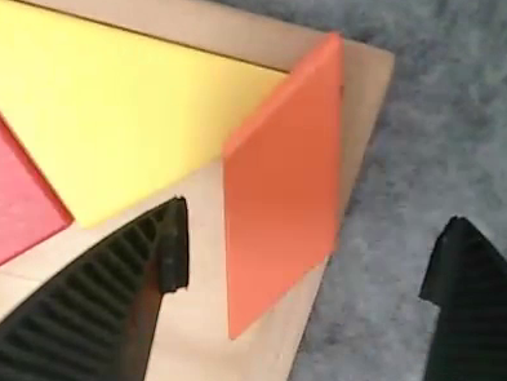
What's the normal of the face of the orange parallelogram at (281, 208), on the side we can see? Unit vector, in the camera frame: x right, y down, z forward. (-0.08, 0.40, -0.91)
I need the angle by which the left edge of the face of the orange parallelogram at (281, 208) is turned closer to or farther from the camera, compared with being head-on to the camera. Farther by 2 degrees
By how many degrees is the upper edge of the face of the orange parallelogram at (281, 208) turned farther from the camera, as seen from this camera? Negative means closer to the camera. -25
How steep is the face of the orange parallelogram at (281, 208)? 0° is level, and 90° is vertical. 7 degrees
